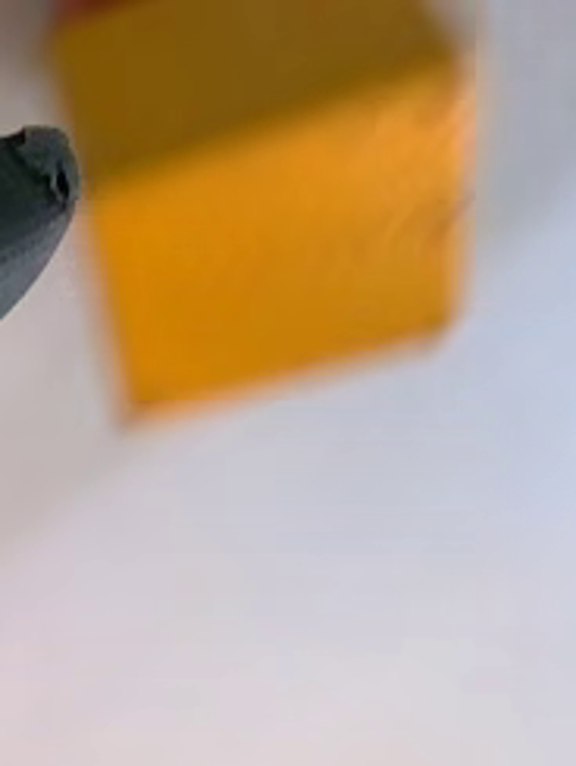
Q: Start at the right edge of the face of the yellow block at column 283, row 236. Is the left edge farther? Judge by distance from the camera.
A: no
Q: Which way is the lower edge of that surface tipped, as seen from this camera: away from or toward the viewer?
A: away
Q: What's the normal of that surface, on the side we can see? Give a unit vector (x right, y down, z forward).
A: (0.17, 0.57, -0.81)
